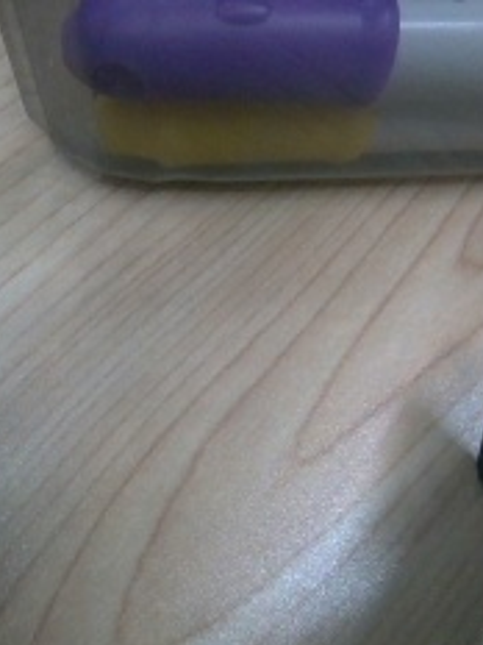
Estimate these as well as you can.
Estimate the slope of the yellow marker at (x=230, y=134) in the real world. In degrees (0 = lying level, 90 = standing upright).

1 deg

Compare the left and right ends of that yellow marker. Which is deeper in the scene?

right

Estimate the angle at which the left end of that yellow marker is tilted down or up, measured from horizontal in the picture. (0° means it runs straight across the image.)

1 deg up

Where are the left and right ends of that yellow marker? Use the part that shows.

(x=95, y=133) and (x=374, y=136)

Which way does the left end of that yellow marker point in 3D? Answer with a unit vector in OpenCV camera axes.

[-0.98, -0.01, -0.18]

